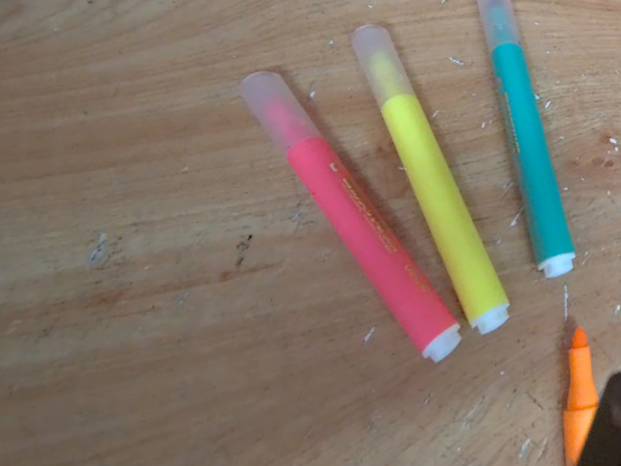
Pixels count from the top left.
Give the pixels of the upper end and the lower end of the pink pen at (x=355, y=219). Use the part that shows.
(x=253, y=74) and (x=449, y=352)
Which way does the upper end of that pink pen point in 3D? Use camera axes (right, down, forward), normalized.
(-0.50, -0.77, 0.40)
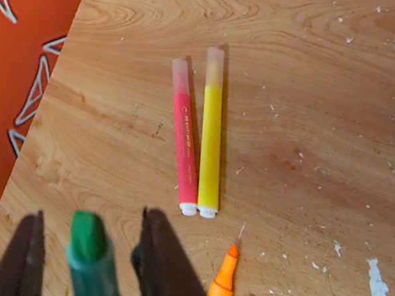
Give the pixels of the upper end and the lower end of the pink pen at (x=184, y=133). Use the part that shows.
(x=178, y=59) and (x=190, y=215)
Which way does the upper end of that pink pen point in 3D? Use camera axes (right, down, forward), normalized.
(-0.06, -0.91, 0.41)
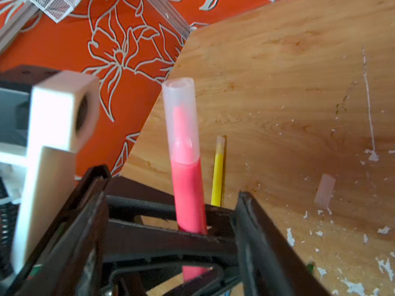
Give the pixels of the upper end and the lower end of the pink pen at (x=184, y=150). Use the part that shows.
(x=177, y=78) and (x=193, y=235)
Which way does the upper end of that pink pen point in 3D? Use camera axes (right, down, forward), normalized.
(-0.09, -0.91, -0.39)
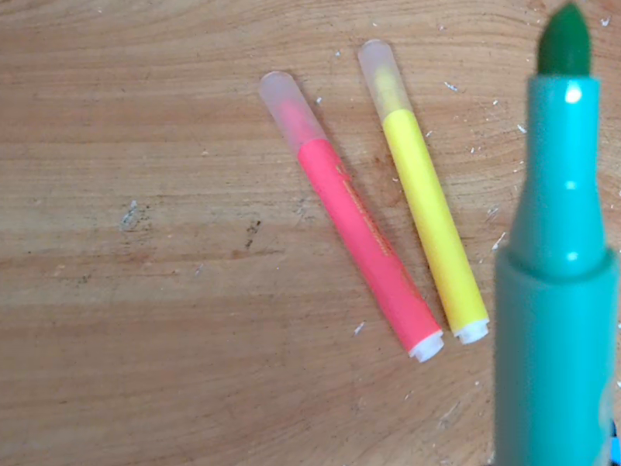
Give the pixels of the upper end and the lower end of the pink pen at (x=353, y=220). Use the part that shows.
(x=270, y=73) and (x=431, y=357)
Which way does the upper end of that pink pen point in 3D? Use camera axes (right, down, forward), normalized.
(-0.44, -0.81, 0.38)
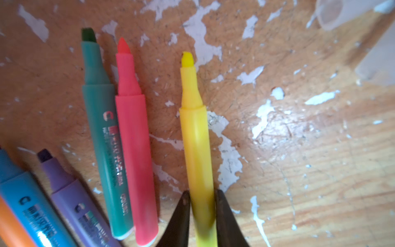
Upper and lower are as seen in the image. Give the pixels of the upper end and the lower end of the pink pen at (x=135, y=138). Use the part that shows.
(x=124, y=38) and (x=148, y=246)
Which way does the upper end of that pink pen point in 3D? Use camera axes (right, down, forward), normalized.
(-0.01, -0.96, -0.26)
